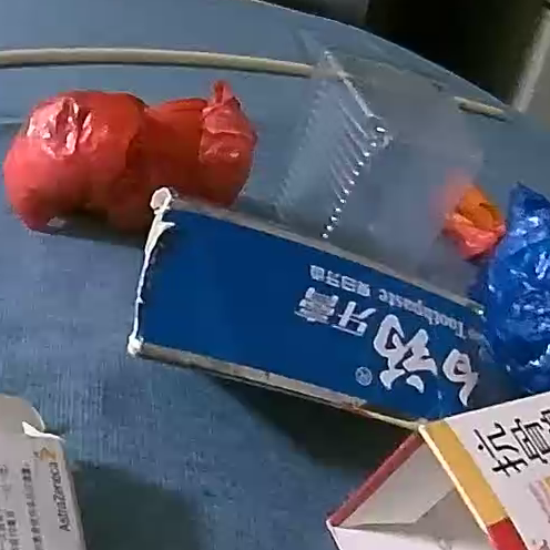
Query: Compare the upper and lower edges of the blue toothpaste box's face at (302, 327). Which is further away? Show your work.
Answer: Normal (right, down, forward): [0.35, -0.31, -0.88]
Result: Upper
